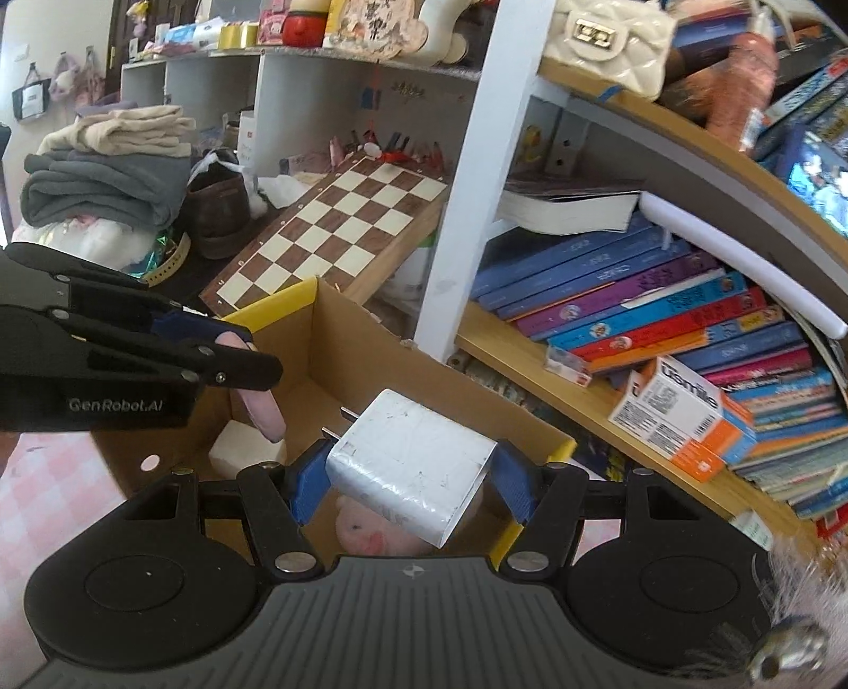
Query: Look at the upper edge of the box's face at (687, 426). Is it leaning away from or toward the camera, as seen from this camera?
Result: Toward
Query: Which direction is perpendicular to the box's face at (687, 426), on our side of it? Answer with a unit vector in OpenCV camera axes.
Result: x=-0.52, y=0.42, z=-0.75
